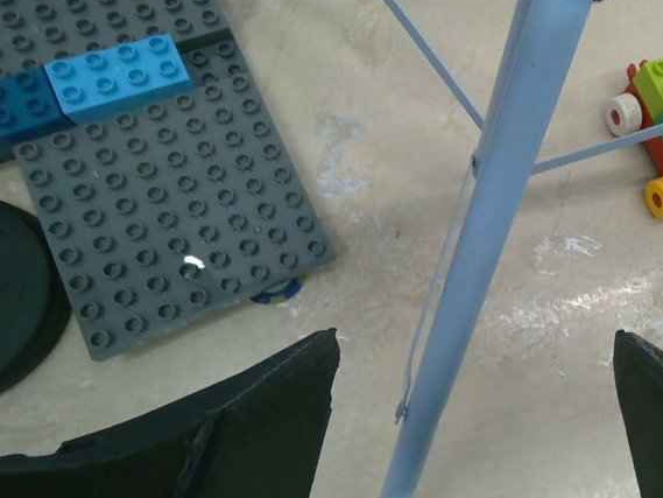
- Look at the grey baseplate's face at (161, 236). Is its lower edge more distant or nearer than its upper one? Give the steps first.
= Normal (right, down, forward): (-0.15, -0.28, -0.95)
Result: nearer
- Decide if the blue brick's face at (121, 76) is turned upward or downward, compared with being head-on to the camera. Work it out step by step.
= Normal (right, down, forward): (-0.11, -0.27, -0.96)
Result: up
